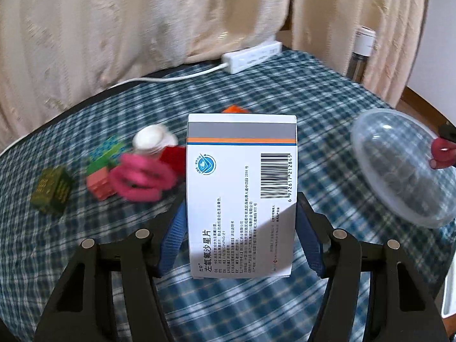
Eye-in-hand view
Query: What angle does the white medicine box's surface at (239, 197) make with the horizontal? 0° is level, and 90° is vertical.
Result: 36°
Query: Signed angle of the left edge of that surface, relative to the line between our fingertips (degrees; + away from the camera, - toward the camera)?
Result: -1
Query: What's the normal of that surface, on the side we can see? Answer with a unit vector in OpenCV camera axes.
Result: x=-0.03, y=-0.01, z=-1.00
